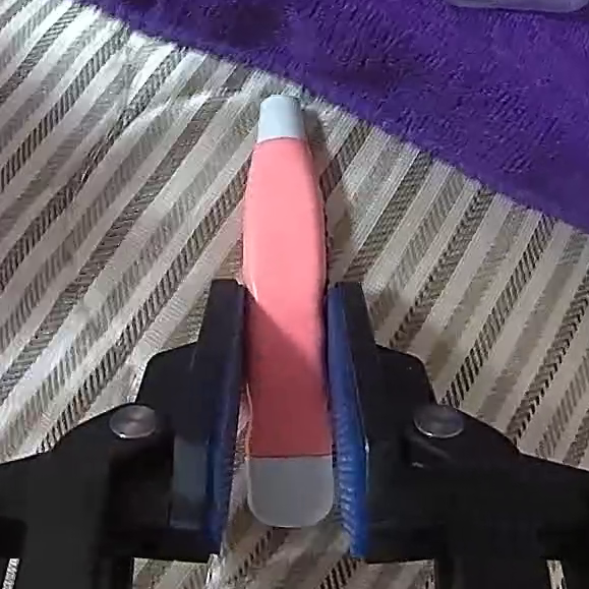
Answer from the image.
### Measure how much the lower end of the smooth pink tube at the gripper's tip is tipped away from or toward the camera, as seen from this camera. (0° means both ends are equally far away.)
Toward by 14 degrees

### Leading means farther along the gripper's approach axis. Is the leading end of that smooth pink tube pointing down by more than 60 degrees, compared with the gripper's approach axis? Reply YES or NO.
NO

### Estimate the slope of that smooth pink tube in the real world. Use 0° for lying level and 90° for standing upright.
5 degrees

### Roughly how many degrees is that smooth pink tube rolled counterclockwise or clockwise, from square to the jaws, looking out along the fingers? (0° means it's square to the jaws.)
Counterclockwise by 3 degrees

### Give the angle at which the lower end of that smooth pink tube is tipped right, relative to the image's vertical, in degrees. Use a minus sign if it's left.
2

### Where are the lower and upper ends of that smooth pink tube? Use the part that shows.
(x=292, y=528) and (x=277, y=95)

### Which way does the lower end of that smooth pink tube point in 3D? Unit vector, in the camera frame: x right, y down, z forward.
x=0.04, y=0.97, z=-0.24

